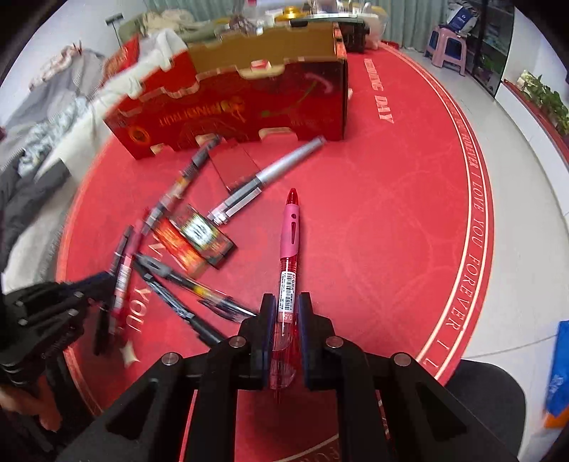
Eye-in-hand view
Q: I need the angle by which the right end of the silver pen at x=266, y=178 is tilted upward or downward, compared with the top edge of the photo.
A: 37 deg up.
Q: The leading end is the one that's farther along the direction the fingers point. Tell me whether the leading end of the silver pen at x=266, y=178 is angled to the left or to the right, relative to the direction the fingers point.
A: Right.
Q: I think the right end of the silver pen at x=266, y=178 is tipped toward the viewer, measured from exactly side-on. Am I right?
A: No.
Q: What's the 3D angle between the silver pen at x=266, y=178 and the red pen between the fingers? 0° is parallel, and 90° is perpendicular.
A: 44 deg.
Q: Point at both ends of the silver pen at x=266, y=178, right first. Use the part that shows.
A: x=324, y=137 and x=211, y=222
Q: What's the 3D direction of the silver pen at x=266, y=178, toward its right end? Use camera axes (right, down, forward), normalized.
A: (0.73, -0.64, 0.24)
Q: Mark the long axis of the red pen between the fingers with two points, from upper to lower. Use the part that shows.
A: x=291, y=188 and x=282, y=390
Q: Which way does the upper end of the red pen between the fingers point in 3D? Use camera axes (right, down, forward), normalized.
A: (0.05, -0.90, 0.43)
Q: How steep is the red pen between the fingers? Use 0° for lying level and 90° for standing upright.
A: 1 deg.
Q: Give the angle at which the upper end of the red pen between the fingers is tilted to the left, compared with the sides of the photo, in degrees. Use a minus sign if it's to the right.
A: -3
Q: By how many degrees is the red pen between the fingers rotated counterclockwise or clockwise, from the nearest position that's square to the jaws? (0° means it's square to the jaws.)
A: 3 deg CW.
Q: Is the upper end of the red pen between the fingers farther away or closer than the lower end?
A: Farther away.
